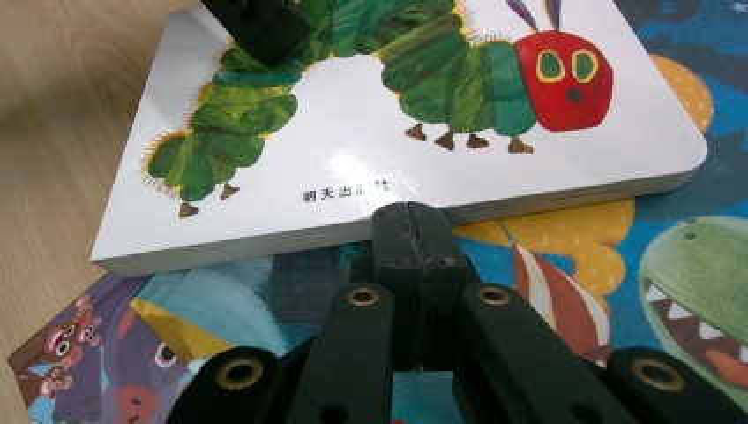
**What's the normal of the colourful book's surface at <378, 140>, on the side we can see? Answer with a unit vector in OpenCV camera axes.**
[-0.16, -0.47, -0.87]

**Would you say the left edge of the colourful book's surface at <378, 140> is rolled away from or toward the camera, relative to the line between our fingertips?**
Away

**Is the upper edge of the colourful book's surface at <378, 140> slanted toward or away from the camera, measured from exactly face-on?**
Away

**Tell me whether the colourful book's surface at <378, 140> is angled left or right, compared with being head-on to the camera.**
Left

